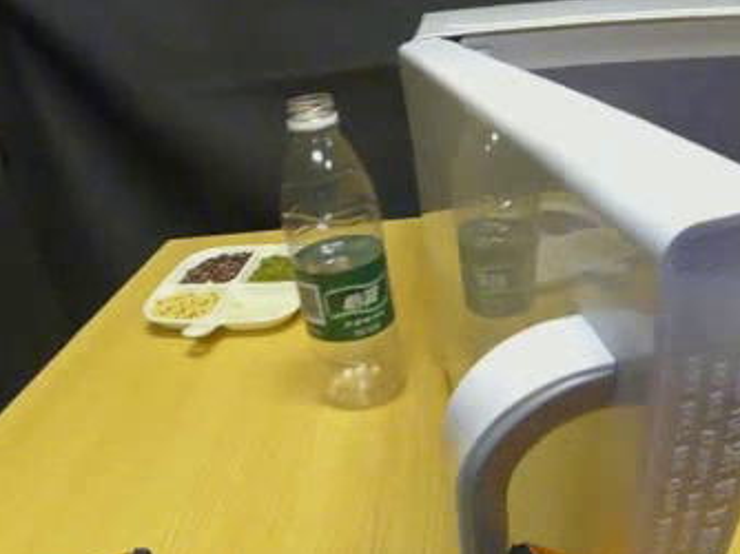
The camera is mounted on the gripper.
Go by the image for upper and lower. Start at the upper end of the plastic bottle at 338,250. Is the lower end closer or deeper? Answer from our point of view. deeper
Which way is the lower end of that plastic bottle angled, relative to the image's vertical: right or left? right
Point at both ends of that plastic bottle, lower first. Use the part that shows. 370,406 and 306,94
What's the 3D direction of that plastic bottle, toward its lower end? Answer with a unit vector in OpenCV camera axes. x=0.16, y=0.94, z=0.29
